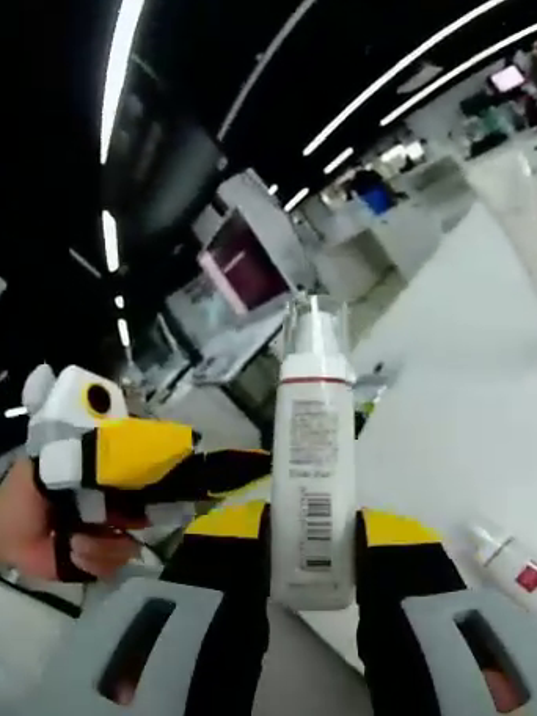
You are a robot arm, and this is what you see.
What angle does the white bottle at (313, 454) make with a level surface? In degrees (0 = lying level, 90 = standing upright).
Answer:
30 deg
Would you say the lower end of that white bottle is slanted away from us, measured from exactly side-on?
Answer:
no
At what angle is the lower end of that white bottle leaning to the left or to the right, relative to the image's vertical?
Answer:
2 deg to the left
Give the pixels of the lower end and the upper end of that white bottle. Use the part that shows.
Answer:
(308, 610) and (317, 296)
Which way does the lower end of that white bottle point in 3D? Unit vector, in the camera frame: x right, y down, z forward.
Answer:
(-0.09, 0.88, -0.46)
